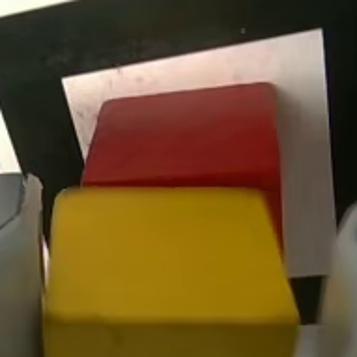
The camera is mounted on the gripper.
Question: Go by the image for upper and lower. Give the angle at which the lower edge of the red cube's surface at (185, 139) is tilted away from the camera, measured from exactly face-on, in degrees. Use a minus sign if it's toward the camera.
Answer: -64

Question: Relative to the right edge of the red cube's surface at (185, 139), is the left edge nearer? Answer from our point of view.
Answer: No

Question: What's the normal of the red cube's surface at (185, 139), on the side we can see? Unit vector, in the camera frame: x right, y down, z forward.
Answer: (-0.08, -0.87, -0.49)

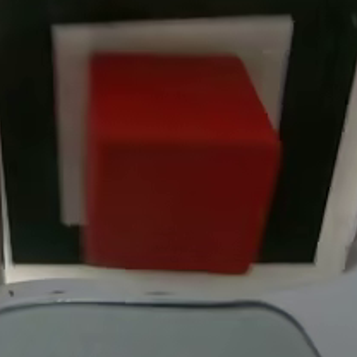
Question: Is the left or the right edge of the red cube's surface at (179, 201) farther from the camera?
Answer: Right

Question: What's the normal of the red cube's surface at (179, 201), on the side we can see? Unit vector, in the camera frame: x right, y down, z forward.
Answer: (0.12, 0.64, -0.76)

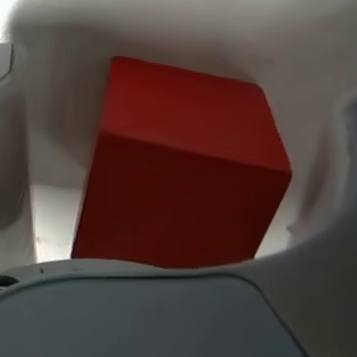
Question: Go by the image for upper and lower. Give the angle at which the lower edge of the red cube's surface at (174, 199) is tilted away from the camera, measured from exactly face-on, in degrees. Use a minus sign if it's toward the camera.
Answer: 33

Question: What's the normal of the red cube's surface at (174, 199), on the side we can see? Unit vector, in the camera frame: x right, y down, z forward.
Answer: (0.05, 0.51, -0.86)

